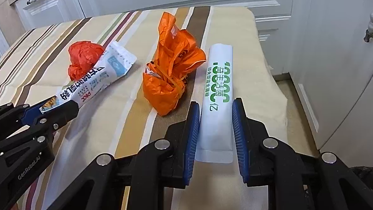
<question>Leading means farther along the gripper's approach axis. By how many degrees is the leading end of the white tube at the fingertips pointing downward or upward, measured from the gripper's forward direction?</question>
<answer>40° up</answer>
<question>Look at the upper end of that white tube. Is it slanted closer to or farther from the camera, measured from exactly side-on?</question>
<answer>farther</answer>
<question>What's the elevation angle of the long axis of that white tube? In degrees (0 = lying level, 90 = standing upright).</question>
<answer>14°</answer>
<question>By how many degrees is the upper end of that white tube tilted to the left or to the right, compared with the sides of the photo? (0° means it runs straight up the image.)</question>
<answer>3° right</answer>
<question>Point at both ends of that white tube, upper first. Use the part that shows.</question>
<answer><221, 43> and <214, 162></answer>
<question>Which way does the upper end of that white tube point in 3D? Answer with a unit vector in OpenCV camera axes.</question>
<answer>(0.13, -0.92, 0.36)</answer>
